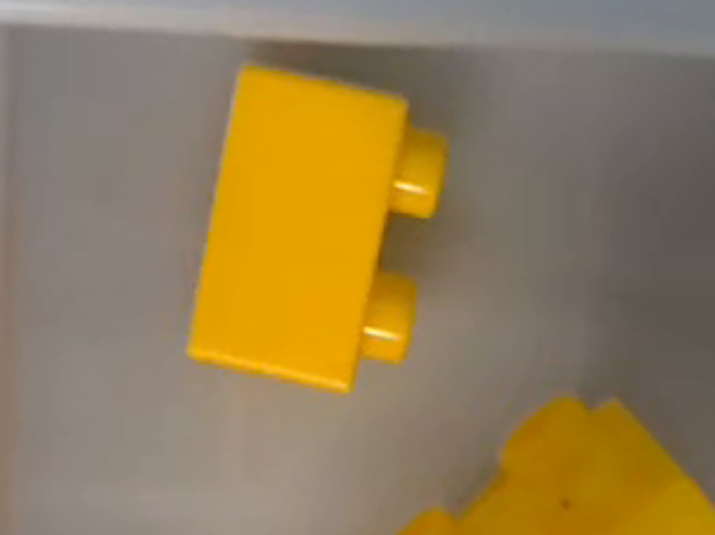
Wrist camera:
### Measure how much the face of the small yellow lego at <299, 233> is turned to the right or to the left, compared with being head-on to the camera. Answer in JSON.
{"direction": "left", "degrees": 8}

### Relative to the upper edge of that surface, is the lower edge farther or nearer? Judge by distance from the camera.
Farther.

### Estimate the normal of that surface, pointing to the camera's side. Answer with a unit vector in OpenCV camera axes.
(-0.10, 0.17, -0.98)

